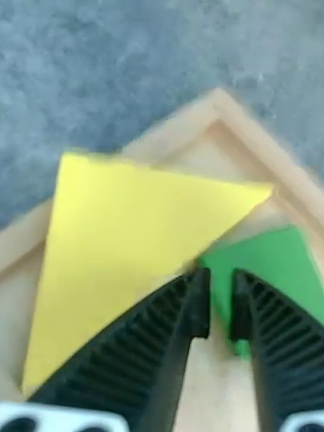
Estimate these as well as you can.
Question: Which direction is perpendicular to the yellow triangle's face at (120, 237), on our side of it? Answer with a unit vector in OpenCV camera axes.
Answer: (0.18, -0.14, -0.97)

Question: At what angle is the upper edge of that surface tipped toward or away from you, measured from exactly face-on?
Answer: 5° away

